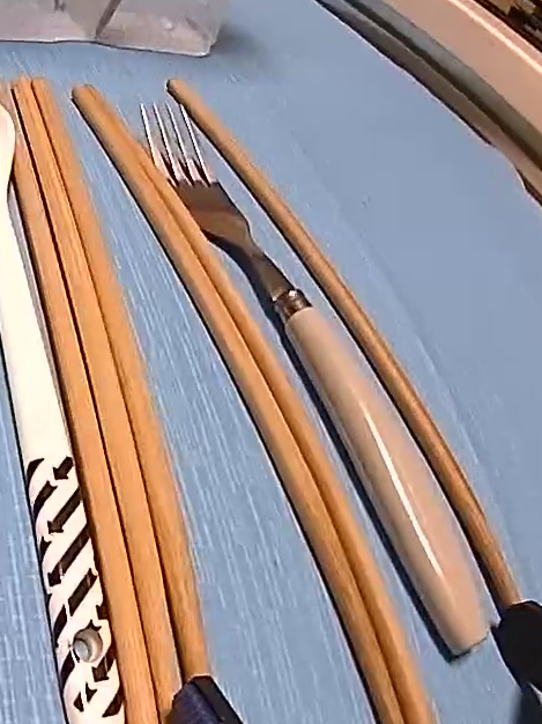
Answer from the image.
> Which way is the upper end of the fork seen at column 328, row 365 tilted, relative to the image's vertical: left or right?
Left.
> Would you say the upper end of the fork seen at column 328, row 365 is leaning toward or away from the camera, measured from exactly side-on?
Away from the camera.
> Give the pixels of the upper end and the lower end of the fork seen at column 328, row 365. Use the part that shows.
column 135, row 112 and column 477, row 645
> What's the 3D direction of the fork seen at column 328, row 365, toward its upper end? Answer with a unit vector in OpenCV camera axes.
x=-0.46, y=-0.74, z=0.50
